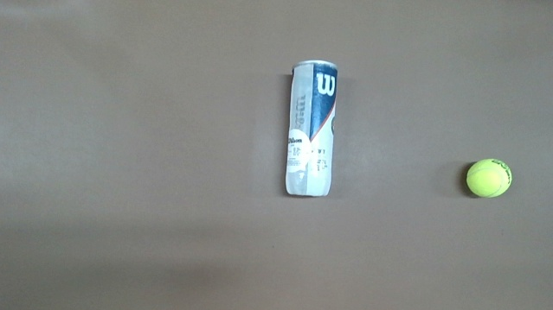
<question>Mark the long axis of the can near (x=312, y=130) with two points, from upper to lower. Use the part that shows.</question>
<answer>(x=315, y=60) and (x=309, y=195)</answer>
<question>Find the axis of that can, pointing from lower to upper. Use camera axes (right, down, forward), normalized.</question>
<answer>(0.04, -1.00, 0.09)</answer>
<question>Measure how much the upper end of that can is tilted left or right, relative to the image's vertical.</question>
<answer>right by 2°</answer>
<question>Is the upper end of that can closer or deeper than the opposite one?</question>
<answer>deeper</answer>
